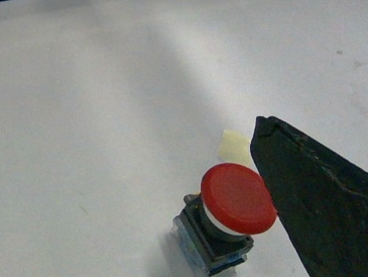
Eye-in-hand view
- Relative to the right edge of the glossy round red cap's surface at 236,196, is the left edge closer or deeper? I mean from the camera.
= Closer.
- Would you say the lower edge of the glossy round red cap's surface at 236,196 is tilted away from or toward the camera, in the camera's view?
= Toward.
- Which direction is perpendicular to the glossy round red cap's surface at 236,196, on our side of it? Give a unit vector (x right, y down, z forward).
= x=0.20, y=-0.58, z=-0.79
